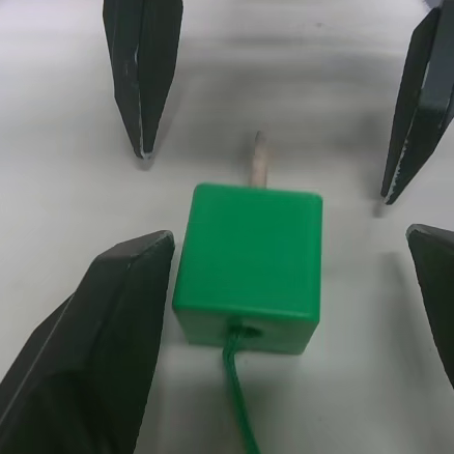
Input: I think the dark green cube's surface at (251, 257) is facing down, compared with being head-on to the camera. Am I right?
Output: No
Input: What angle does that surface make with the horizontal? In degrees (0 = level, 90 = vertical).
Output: 1°
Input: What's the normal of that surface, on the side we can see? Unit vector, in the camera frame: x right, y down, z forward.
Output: x=-0.02, y=-0.50, z=-0.87
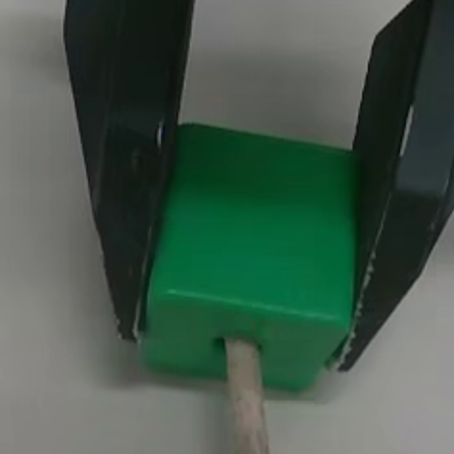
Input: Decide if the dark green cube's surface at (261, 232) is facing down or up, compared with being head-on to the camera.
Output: Up
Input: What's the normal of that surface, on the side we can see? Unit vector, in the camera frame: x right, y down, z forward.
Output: x=0.11, y=-0.57, z=-0.82
